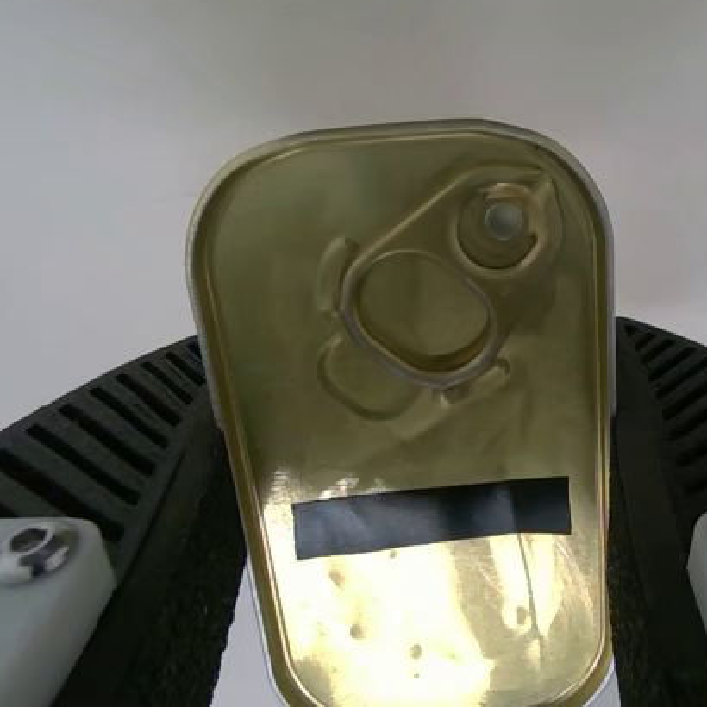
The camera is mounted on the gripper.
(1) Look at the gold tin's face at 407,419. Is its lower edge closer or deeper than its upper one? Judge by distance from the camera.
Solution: deeper
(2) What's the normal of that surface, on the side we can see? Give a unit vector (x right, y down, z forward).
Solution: x=-0.11, y=0.25, z=-0.96
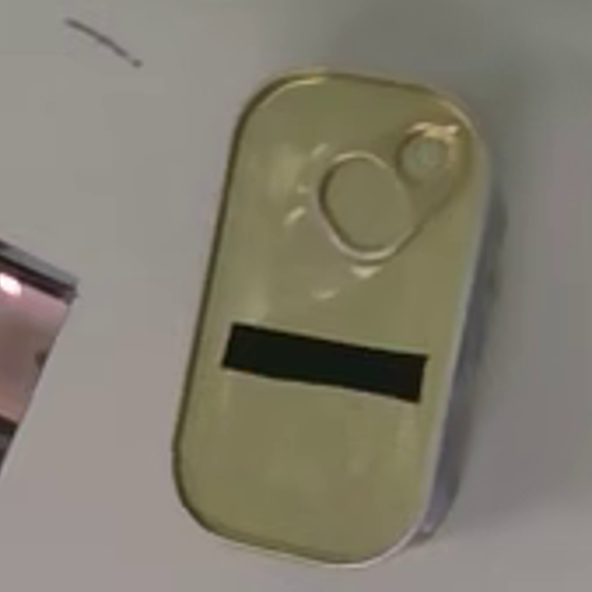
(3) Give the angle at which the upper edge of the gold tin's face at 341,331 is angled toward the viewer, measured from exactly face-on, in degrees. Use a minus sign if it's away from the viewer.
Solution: -11
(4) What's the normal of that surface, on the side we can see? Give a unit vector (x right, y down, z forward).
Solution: x=-0.23, y=-0.21, z=-0.95
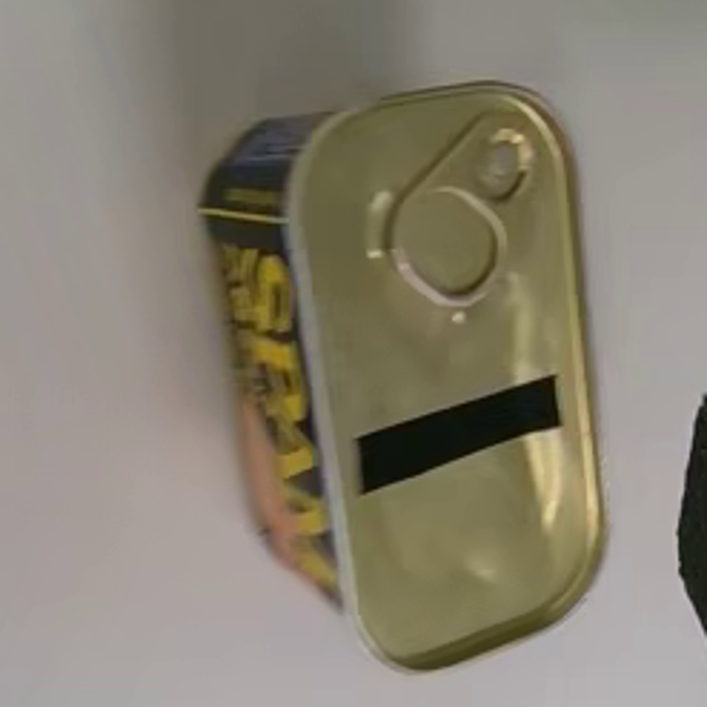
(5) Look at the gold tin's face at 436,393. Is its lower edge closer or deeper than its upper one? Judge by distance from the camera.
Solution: deeper
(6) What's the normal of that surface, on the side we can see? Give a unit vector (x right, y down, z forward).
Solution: x=0.43, y=0.20, z=-0.88
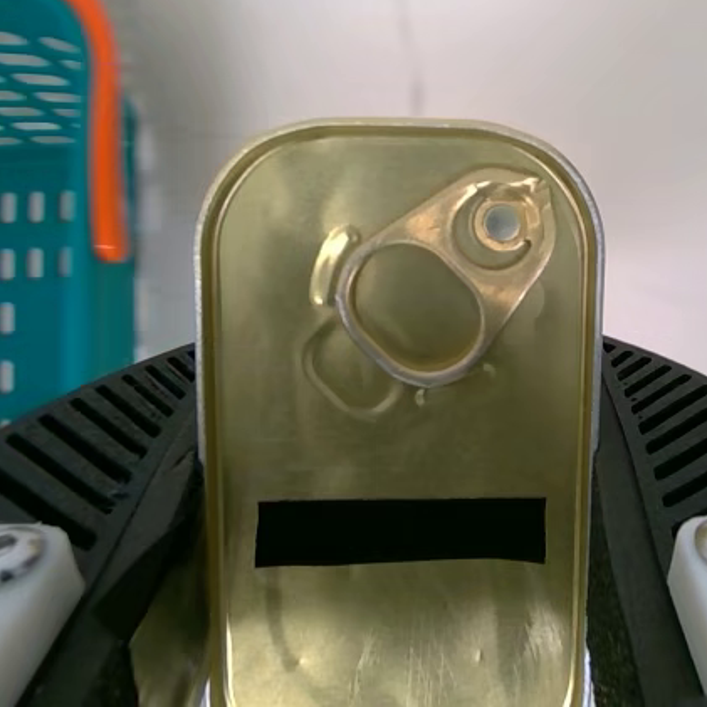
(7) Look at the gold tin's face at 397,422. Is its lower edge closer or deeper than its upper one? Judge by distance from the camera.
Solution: deeper
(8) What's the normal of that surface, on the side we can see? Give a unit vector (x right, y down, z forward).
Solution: x=-0.09, y=0.13, z=-0.99
